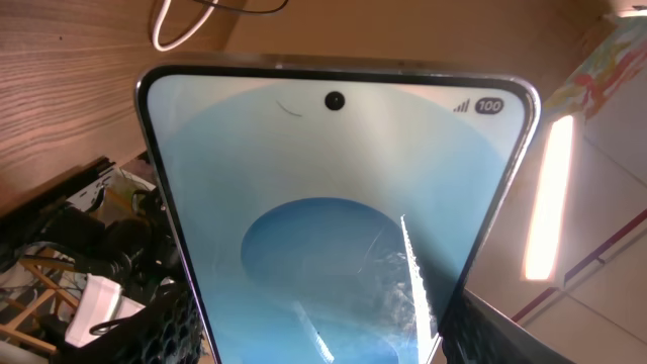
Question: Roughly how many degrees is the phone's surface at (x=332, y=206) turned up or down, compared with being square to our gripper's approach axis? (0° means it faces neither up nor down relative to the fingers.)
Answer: 4 degrees down.

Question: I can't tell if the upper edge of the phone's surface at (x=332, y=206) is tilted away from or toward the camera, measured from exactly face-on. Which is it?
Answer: Toward.

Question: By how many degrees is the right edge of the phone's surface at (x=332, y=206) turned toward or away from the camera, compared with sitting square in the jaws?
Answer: 1 degree toward.

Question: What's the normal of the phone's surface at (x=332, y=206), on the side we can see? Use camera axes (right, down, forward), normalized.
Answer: (-0.02, 0.50, -0.86)

